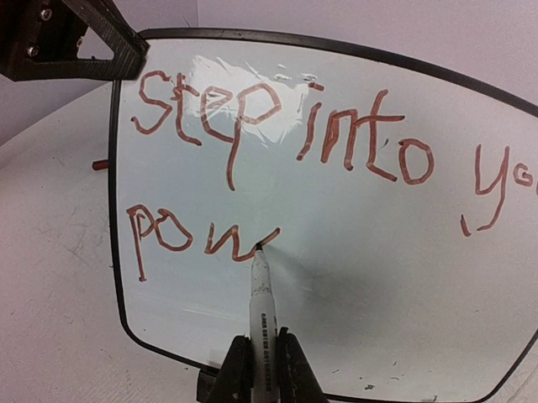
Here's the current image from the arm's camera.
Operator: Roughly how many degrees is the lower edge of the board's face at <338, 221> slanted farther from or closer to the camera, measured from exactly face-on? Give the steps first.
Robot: Normal (right, down, forward): [-0.20, 0.24, -0.95]
Result: farther from the camera by 18°
